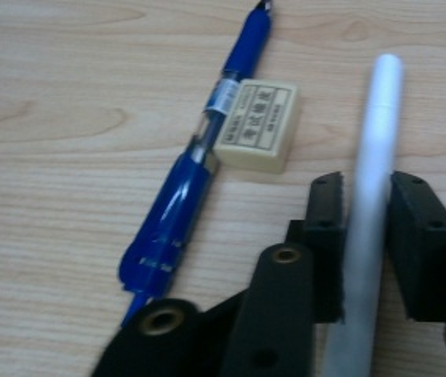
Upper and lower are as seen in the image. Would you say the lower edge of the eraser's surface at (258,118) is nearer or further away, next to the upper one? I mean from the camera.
nearer
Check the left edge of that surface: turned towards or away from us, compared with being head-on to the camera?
away from us
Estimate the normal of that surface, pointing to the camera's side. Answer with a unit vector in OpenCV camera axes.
(-0.29, -0.47, -0.84)
